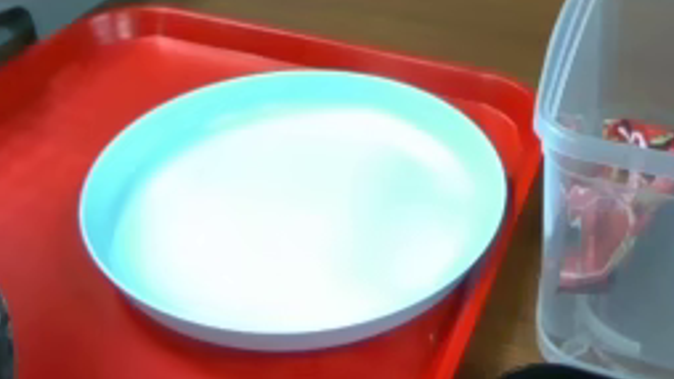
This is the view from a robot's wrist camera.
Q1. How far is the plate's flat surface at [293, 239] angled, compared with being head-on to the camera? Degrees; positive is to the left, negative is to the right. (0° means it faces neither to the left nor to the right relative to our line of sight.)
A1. 5

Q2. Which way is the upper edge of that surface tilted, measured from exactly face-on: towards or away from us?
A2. Away from us.

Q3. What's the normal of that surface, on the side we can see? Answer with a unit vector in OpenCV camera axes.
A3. (-0.03, -0.78, -0.62)

